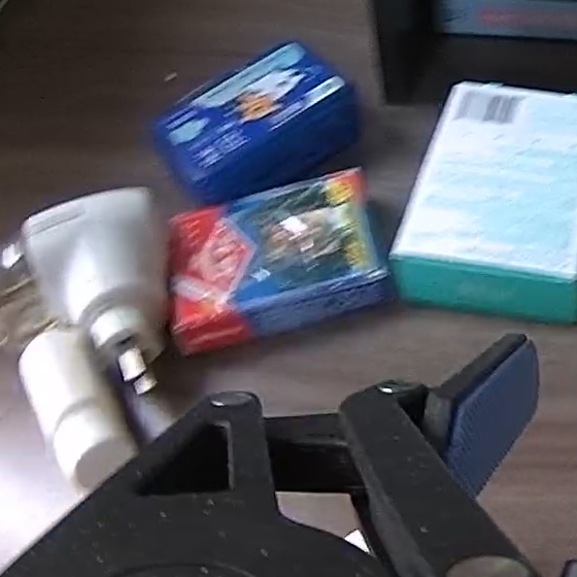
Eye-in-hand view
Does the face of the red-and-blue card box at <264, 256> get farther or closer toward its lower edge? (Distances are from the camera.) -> Closer.
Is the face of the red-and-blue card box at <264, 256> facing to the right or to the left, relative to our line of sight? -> Left.
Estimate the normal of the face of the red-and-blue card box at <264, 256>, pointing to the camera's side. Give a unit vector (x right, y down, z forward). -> (-0.24, -0.58, -0.78)
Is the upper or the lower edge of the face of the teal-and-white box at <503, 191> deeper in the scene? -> Upper.
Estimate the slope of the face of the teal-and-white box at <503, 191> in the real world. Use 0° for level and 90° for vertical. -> 1 degree.
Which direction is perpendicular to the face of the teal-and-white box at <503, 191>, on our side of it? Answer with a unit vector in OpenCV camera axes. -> (-0.26, -0.58, -0.77)
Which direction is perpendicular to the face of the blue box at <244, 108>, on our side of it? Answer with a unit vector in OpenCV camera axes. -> (-0.24, -0.58, -0.78)
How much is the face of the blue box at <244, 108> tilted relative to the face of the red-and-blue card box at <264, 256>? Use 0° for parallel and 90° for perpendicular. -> 0 degrees.
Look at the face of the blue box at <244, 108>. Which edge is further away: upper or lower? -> Upper.
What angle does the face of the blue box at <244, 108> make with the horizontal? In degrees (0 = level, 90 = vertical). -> 1 degree.
